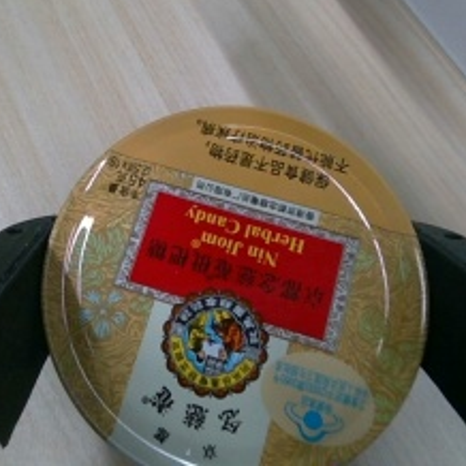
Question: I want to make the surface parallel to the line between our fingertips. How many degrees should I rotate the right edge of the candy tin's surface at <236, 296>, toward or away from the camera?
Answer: Turn it away from the camera by 2 degrees

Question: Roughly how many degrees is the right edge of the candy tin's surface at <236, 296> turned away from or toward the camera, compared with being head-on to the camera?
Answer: Away from the camera by 6 degrees

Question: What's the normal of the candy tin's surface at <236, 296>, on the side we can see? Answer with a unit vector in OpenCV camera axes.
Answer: (0.09, -0.14, -0.99)

